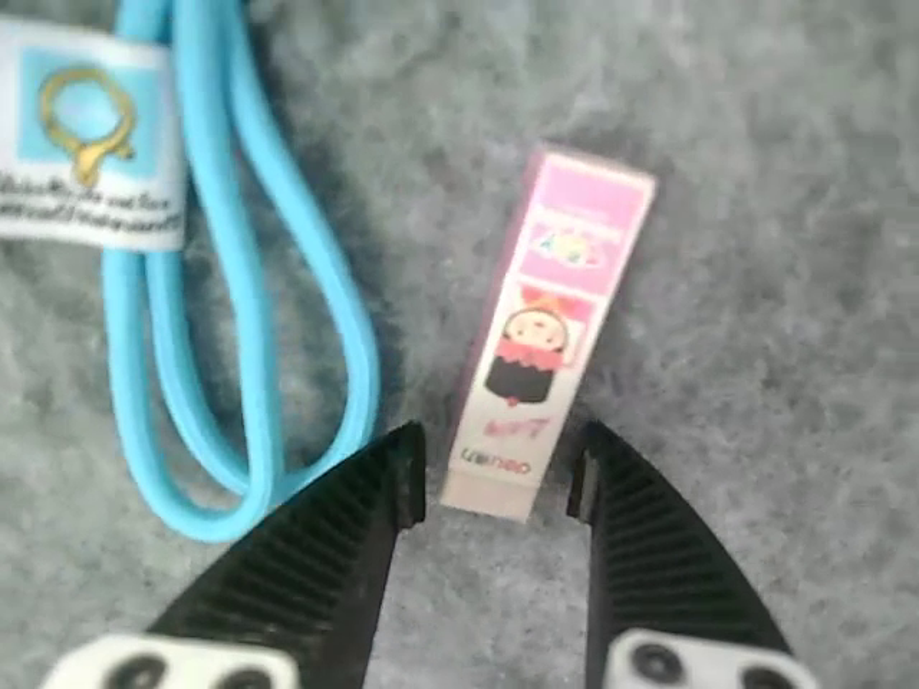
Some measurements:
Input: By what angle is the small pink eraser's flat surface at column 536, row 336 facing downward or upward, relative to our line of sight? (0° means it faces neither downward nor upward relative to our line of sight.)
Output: Down by 23°.
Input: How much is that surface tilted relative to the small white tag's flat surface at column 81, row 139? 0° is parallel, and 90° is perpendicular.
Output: 5°.
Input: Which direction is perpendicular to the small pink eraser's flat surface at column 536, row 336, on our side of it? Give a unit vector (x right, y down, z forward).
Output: x=-0.01, y=0.40, z=-0.92
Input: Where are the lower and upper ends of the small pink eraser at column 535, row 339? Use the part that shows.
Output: column 472, row 515 and column 601, row 158
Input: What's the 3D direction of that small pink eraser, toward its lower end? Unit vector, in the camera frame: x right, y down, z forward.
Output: x=-0.27, y=0.88, z=0.39
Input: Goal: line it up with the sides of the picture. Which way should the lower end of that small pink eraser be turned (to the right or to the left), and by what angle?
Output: Turn it right by 20°.
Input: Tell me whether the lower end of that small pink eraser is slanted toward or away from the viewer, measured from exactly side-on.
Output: Away.
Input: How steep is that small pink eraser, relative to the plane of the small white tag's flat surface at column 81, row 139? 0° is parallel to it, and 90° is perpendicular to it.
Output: 3°.
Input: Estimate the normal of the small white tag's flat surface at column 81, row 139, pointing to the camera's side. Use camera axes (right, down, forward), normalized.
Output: x=0.08, y=0.38, z=-0.92
